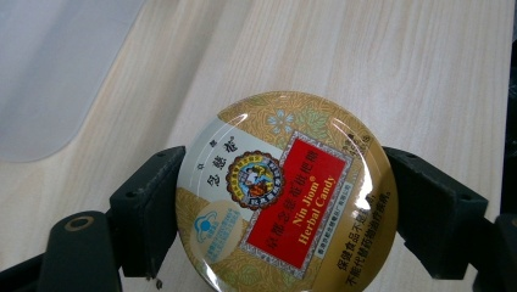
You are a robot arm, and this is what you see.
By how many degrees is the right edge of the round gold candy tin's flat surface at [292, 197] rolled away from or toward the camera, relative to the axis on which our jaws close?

0°

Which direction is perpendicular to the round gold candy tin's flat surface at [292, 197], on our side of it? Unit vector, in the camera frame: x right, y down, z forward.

(0.00, -0.13, -0.99)

